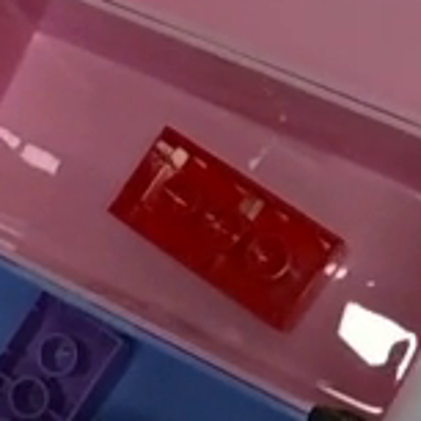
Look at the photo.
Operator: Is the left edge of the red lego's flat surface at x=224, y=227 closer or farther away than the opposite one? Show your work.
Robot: Normal (right, down, forward): [-0.23, -0.07, -0.97]
Result: Farther away.
